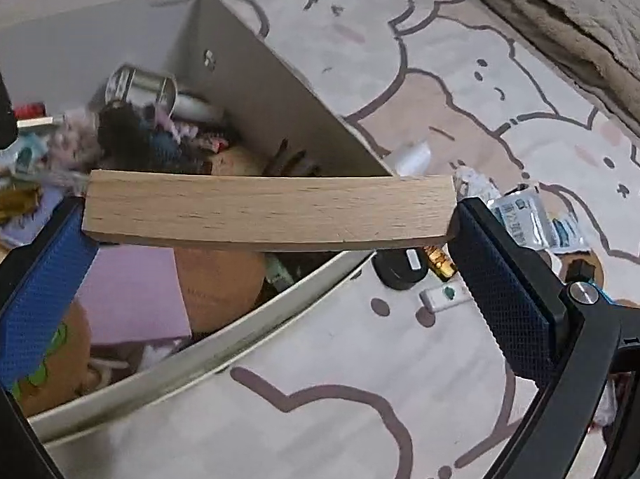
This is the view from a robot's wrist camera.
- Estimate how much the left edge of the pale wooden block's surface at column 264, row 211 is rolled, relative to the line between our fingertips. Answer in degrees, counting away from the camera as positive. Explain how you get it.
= Normal (right, down, forward): (0.15, -0.15, -0.98)
Line between the fingertips: (0.99, -0.02, 0.10)
Result: -3
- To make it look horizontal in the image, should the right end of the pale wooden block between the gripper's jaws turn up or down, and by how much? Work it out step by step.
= Ends: right column 456, row 211; left column 85, row 202
Result: Turn it 1° up
